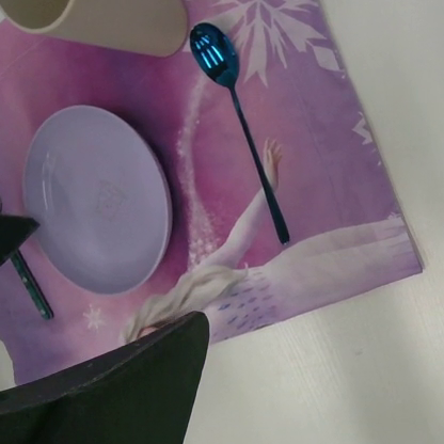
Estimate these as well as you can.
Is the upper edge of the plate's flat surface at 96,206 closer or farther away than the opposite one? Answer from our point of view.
Closer.
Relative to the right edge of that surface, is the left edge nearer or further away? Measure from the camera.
Further away.
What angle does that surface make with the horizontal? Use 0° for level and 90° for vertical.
0°.
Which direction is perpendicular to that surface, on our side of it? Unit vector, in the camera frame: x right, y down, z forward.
x=-0.56, y=0.13, z=-0.82
